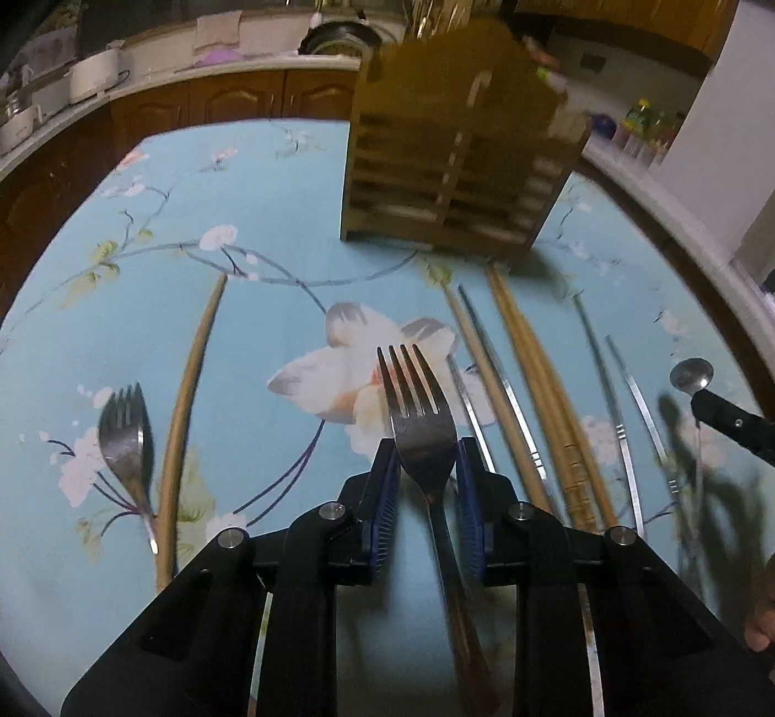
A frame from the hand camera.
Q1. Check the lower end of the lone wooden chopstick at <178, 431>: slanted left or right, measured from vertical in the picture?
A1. Left

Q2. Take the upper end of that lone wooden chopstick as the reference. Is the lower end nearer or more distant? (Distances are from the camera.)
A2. Nearer

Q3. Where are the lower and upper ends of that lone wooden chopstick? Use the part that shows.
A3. <167, 593> and <224, 275>

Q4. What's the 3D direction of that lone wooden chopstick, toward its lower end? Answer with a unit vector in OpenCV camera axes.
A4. x=0.07, y=0.81, z=-0.59

